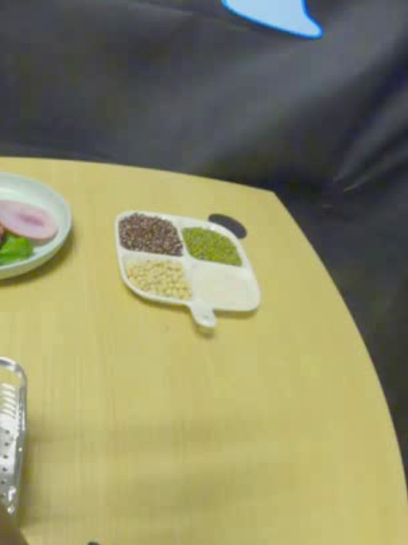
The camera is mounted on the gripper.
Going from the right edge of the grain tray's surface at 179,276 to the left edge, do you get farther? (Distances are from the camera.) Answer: No
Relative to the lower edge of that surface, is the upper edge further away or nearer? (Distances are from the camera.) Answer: Further away
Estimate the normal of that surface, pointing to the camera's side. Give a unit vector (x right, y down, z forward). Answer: [0.34, -0.69, -0.64]
